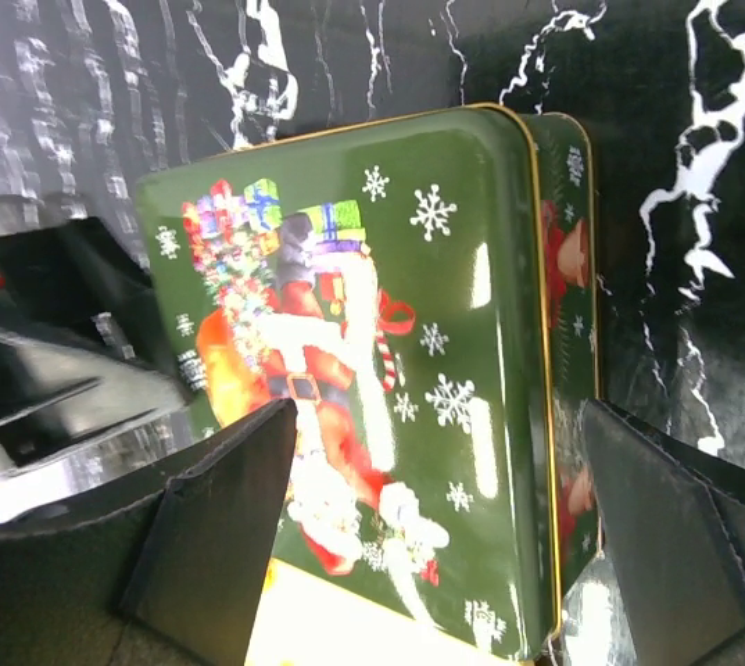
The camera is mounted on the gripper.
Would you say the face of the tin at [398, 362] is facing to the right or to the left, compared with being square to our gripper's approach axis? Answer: to the left
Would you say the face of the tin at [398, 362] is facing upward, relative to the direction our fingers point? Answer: yes
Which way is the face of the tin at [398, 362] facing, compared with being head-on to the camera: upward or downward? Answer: downward
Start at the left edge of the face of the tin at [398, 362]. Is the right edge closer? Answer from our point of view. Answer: yes
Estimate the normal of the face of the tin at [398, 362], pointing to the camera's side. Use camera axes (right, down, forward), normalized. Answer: (-0.65, 0.27, -0.71)
